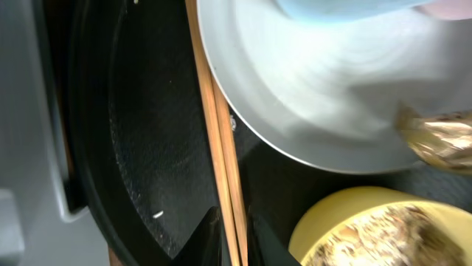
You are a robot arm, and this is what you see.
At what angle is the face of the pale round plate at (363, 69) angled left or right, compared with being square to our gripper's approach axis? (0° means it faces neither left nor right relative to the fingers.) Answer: right by 2°
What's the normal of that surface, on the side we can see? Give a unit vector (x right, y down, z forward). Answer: [0.02, 0.20, -0.98]
